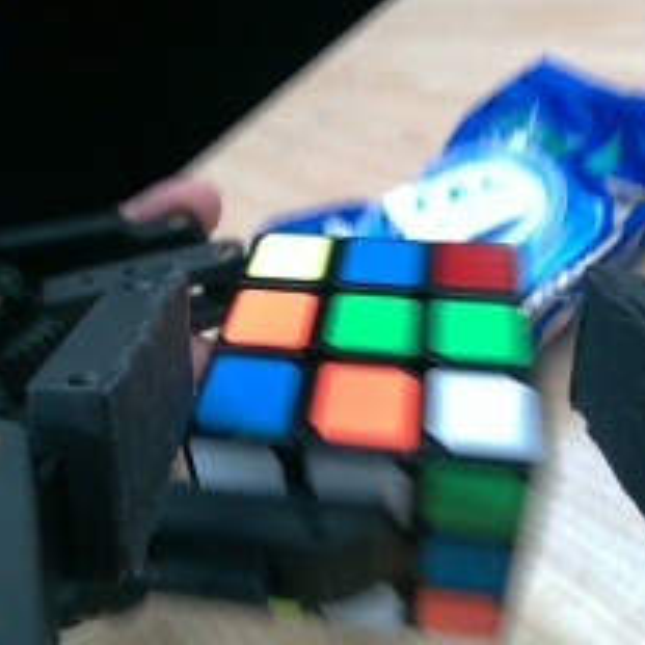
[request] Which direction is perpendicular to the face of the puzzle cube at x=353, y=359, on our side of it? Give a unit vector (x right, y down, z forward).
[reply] (-0.01, -0.71, -0.70)
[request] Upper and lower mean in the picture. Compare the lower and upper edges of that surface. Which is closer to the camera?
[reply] Lower
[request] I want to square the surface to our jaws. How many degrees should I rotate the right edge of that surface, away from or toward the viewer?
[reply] Turn it 1 deg away from the viewer
